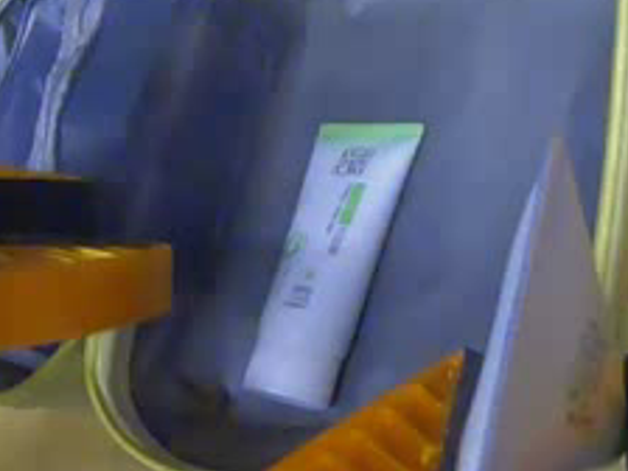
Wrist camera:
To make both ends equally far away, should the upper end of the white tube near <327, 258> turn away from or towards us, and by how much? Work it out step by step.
Ends: upper <373, 111>; lower <285, 405>
Axis, lower to upper (right, down, forward): [0.26, -0.91, 0.33]
Result: Turn it towards us by 18 degrees.
